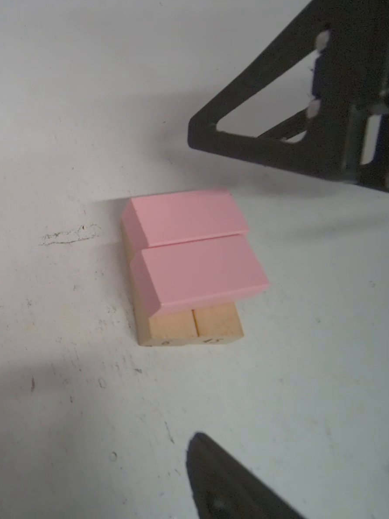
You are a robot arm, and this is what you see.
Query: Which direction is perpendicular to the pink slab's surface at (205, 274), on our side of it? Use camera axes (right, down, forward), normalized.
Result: (0.51, -0.48, -0.71)
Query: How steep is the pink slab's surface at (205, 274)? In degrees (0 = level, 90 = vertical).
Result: 1 degree.
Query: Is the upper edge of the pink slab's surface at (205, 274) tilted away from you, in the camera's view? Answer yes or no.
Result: Yes.
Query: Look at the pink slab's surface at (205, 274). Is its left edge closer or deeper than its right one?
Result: Closer.
